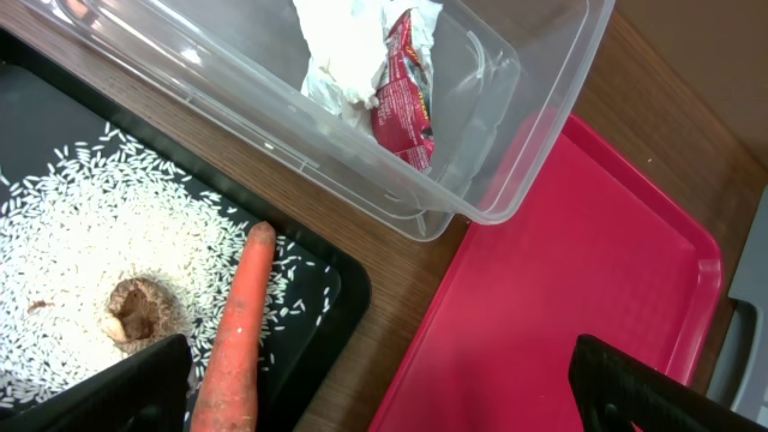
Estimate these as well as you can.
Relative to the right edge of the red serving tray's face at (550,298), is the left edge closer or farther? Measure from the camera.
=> Closer
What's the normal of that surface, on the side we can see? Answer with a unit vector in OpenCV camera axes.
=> (0.33, -0.03, -0.94)
